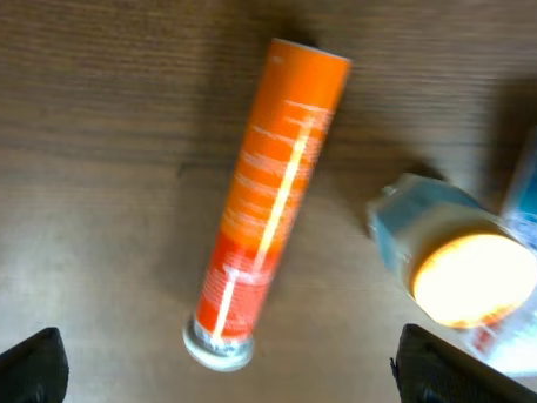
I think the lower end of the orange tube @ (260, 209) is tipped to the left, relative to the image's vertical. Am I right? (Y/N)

Y

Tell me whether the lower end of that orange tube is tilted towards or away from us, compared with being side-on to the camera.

Away

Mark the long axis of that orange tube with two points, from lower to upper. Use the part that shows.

(210, 367) and (310, 47)

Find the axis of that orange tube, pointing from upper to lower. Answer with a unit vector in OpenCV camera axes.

x=-0.28, y=0.88, z=0.38

